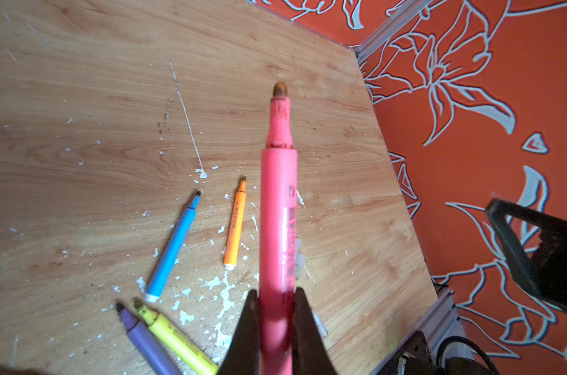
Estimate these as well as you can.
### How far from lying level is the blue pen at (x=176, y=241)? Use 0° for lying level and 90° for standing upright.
0 deg

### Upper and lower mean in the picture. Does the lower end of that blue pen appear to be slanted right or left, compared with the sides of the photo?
Left

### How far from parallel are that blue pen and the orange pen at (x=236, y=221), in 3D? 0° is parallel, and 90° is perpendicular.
10 deg

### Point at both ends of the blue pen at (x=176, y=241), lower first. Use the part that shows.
(x=148, y=302) and (x=199, y=191)

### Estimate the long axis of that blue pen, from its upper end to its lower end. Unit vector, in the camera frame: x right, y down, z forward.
(-0.23, 0.85, -0.47)

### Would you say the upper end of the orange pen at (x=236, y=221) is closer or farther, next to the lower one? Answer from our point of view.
Farther

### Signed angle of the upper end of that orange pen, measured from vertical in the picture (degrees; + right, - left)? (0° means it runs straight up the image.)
9

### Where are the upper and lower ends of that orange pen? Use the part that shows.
(x=244, y=176) and (x=228, y=270)

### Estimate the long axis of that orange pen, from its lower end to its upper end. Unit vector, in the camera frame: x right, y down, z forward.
(0.08, -0.92, 0.38)

